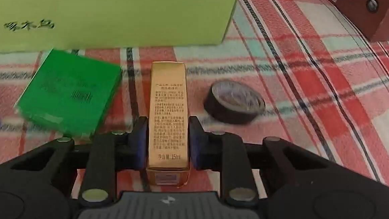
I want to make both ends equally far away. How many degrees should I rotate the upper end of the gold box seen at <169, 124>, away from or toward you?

turn it toward me by 37°

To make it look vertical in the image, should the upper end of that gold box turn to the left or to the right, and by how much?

turn it left by 1°

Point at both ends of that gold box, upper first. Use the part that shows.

<170, 61> and <167, 185>

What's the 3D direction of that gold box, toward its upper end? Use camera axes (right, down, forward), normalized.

[-0.05, -0.79, 0.61]

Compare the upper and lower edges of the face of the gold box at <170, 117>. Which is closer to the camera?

lower

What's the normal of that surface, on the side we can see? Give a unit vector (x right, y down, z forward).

[0.08, -0.62, -0.78]

